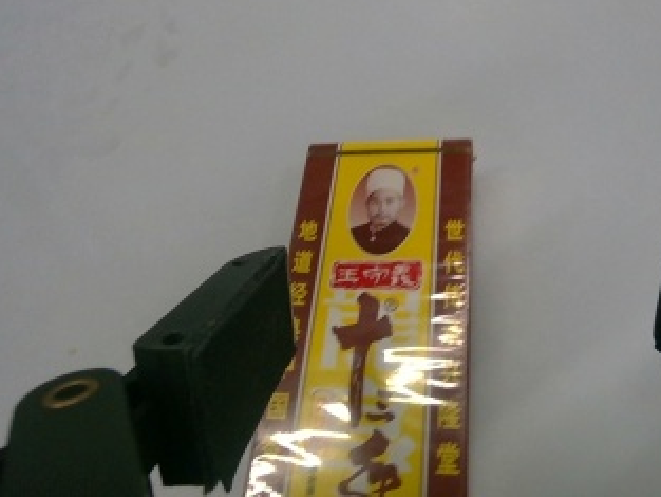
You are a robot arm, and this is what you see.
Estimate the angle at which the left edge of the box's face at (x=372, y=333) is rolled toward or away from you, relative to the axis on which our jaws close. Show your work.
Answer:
Normal (right, down, forward): [-0.29, -0.41, -0.87]
Line between the fingertips: [0.98, 0.00, -0.21]
Result: 6 degrees away.
